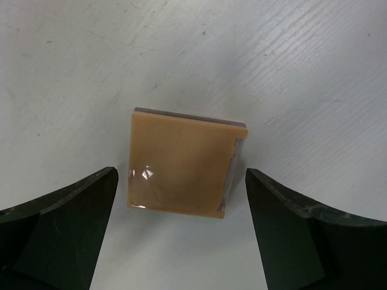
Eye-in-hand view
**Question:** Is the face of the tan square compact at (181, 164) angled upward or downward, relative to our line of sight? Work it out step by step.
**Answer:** Normal (right, down, forward): (0.01, 0.38, -0.92)
Result: Downward.

